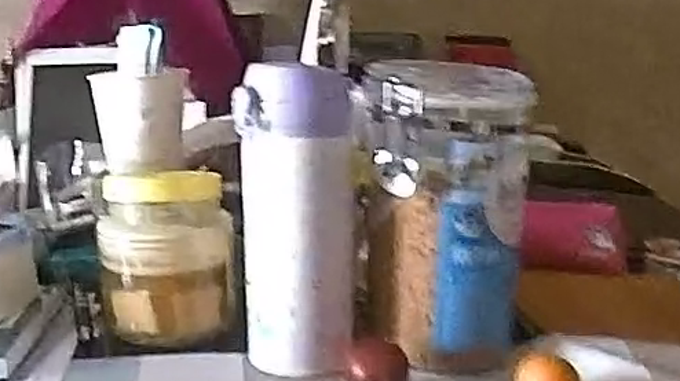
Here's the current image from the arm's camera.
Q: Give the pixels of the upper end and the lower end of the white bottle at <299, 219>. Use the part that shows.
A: <297, 63> and <298, 376>
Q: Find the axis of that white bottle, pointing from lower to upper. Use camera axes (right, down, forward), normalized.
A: x=0.02, y=-0.98, z=-0.18
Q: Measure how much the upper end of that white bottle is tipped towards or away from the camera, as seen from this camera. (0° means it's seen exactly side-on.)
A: 12° towards.
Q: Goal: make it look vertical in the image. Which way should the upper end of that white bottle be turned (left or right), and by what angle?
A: 0°.
